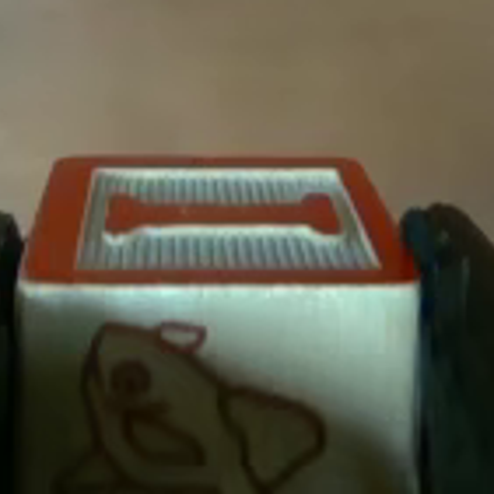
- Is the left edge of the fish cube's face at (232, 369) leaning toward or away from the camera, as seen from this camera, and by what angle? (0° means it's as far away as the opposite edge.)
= 4 degrees toward.
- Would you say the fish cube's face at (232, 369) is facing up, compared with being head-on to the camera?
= No.
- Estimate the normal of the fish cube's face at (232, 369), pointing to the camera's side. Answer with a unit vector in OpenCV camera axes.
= (0.07, 0.38, -0.92)
